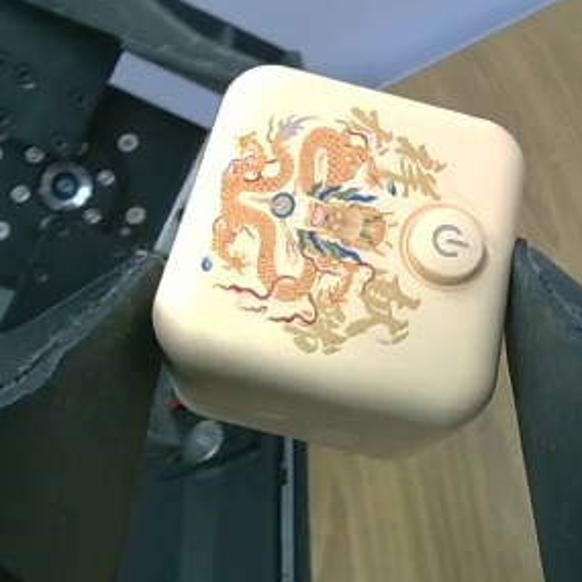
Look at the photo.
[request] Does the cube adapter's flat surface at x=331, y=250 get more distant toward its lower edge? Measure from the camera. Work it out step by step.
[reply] Normal (right, down, forward): [0.04, -0.29, -0.96]
Result: No
